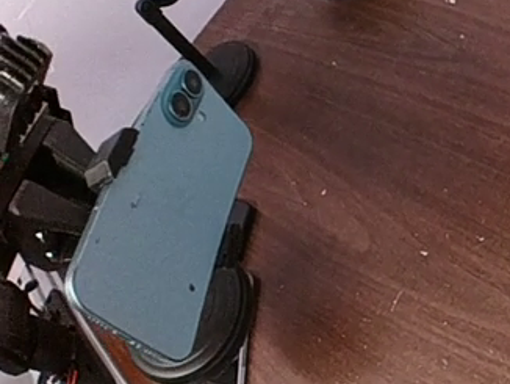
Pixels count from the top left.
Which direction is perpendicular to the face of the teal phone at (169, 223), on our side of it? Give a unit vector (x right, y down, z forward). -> (0.72, -0.22, -0.65)
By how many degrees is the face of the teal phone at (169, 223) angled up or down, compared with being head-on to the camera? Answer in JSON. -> {"direction": "up", "degrees": 13}
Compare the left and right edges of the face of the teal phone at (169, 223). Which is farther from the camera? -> the right edge
